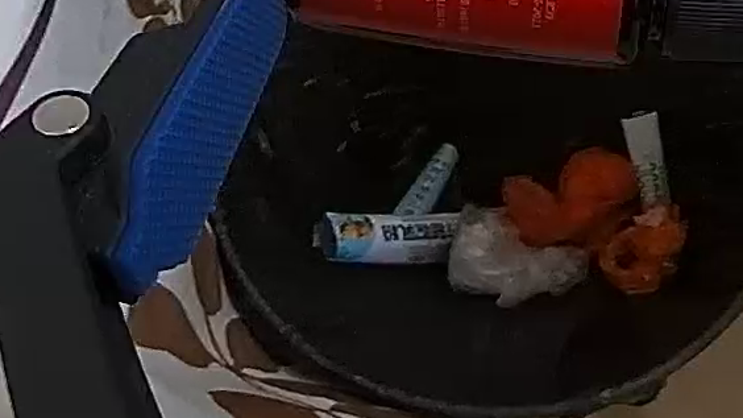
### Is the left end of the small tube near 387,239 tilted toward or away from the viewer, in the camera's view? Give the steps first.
Ends: left 314,236; right 460,239
Axis, right to left (right, down, forward): x=-0.88, y=-0.03, z=-0.48
Result: Toward the viewer

